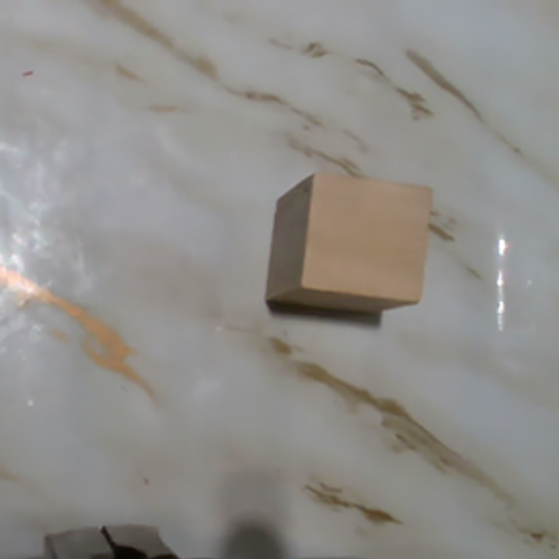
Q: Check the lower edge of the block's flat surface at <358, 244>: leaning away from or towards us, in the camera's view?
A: towards
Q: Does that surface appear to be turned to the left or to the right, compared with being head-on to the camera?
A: right
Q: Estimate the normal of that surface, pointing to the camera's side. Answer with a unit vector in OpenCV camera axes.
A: [0.37, -0.11, -0.92]
